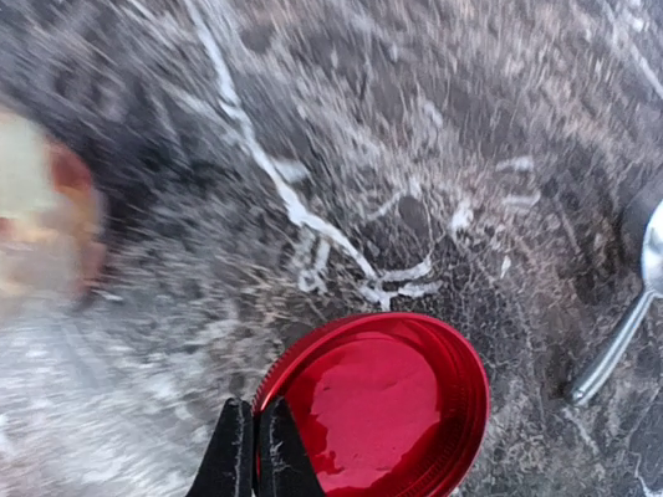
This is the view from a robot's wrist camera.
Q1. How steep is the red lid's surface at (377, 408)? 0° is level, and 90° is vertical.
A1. 7 degrees

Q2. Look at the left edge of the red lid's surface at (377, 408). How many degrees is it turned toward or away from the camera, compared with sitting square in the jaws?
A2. 8 degrees toward

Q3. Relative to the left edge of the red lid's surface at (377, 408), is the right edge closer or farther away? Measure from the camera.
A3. farther away

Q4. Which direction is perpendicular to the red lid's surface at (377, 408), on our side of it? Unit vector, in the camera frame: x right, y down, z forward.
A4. (0.31, 0.02, -0.95)

